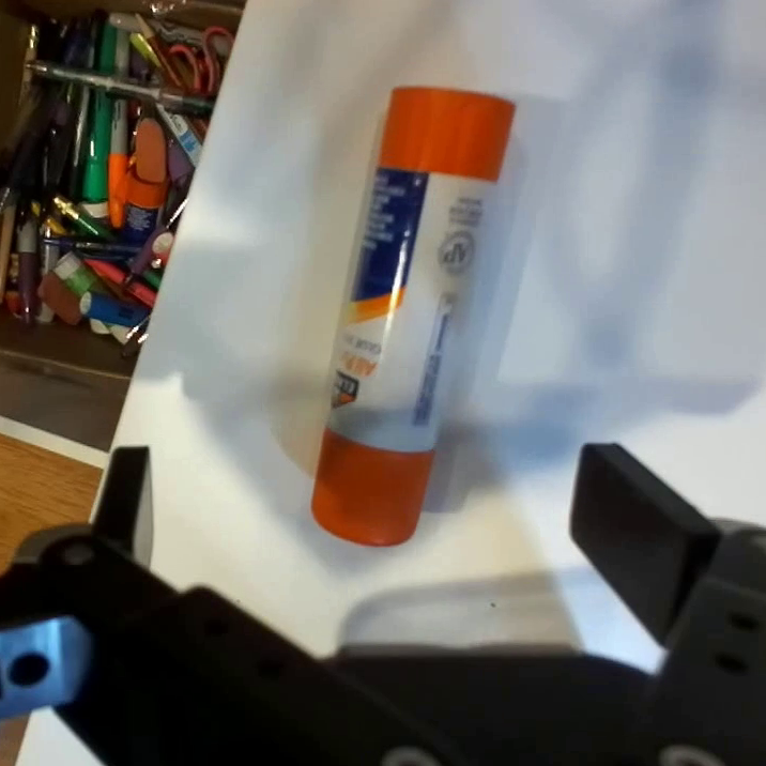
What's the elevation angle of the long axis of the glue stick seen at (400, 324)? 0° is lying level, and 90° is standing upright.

1°.

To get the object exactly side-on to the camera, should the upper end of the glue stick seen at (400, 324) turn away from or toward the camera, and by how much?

Turn it away from the camera by 8°.

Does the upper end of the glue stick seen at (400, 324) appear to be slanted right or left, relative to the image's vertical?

Right.

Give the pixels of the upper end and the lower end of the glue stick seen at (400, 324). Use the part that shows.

(454, 89) and (350, 542)

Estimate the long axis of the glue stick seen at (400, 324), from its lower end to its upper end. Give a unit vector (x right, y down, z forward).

(0.21, -0.96, -0.20)

